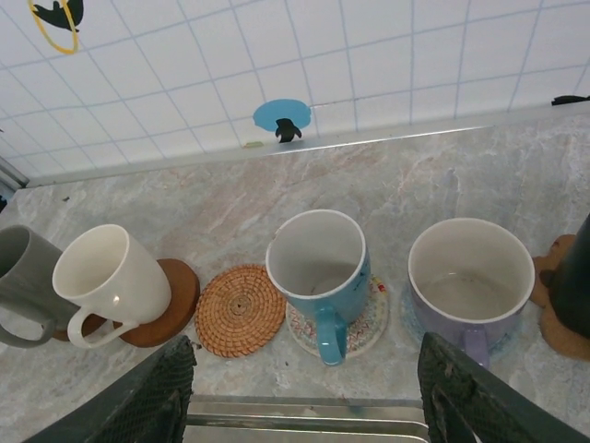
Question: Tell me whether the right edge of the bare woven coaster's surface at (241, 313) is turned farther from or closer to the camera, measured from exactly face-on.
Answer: closer

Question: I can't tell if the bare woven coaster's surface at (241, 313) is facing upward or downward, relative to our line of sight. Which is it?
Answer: up

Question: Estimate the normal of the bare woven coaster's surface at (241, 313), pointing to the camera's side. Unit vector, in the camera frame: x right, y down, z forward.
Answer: x=-0.26, y=-0.59, z=-0.77

